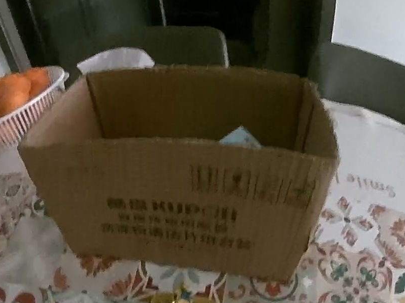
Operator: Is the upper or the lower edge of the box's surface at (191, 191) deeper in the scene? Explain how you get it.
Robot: Normal (right, down, forward): [-0.16, 0.59, -0.79]
Result: Lower
